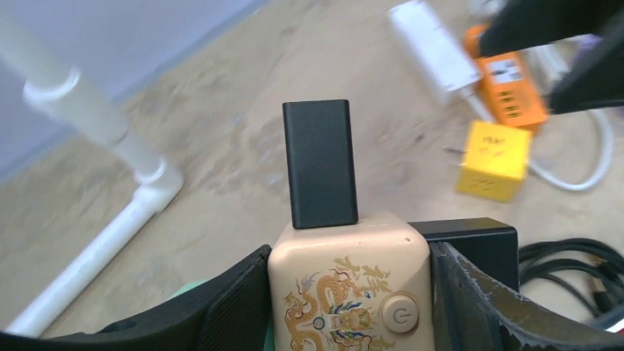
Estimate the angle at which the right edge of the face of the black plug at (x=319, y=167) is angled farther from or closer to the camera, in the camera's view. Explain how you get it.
Normal (right, down, forward): [-0.05, 0.00, -1.00]
Result: 2 degrees closer to the camera.

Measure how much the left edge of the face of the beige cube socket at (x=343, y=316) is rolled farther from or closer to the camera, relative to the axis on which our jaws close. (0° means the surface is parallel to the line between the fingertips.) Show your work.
Normal (right, down, forward): [-0.07, -0.01, -1.00]
Line between the fingertips: [0.99, 0.01, -0.16]
Result: 5 degrees closer to the camera.

